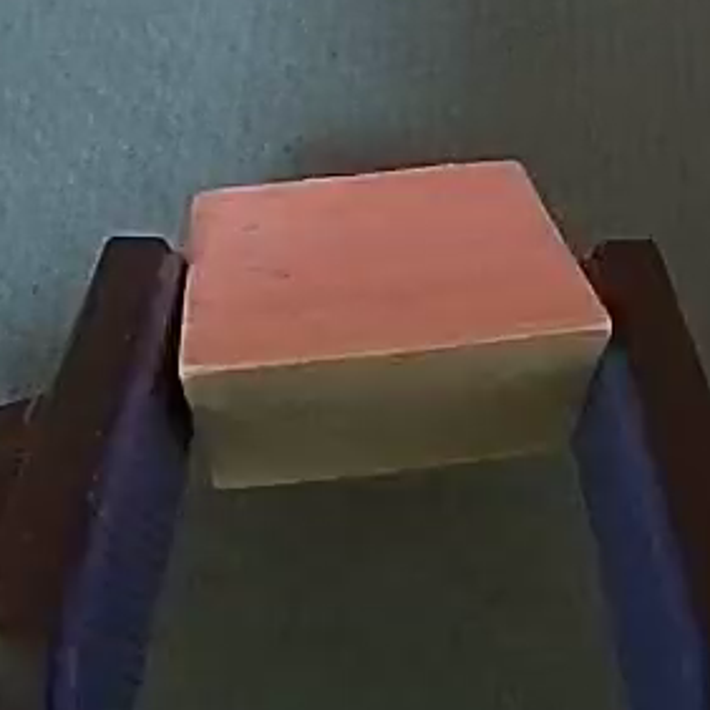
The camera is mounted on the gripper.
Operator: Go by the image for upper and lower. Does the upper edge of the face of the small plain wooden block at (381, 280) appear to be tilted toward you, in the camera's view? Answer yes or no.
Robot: no
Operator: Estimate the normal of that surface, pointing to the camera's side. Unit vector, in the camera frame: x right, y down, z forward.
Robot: x=-0.05, y=-0.85, z=-0.53
